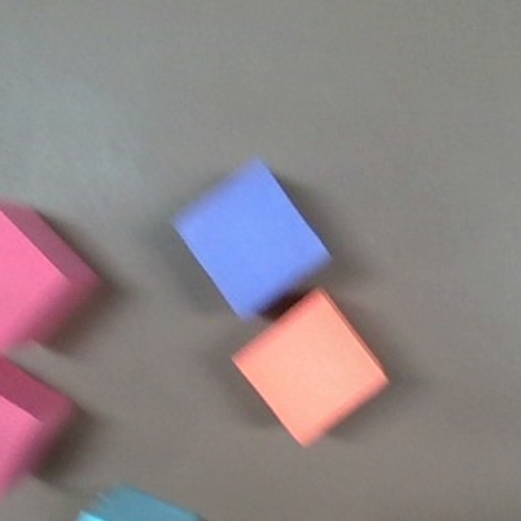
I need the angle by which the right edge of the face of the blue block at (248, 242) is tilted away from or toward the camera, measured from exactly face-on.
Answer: Toward by 7°
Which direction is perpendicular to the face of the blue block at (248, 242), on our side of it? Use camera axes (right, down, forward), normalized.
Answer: [-0.10, 0.00, -0.99]
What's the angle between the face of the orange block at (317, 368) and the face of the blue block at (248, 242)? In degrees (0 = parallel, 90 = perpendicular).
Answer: 1°
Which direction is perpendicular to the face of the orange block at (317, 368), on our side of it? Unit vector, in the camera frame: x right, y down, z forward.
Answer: [-0.11, -0.02, -0.99]
